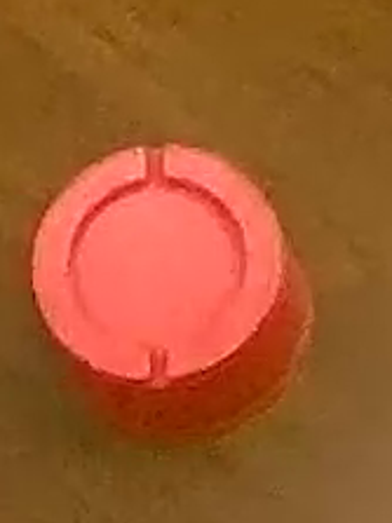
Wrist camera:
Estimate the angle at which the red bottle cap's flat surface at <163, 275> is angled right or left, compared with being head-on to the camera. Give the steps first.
Normal (right, down, forward): x=-0.18, y=-0.28, z=-0.94
Result: 12° left.

